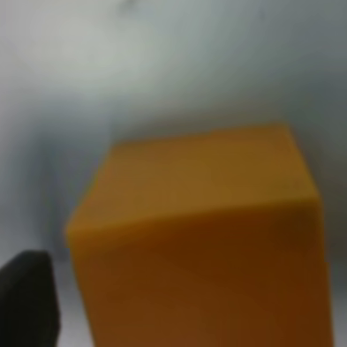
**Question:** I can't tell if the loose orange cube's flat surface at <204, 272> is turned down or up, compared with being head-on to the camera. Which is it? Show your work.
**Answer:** Normal (right, down, forward): x=-0.02, y=0.36, z=-0.93
Result: Down.

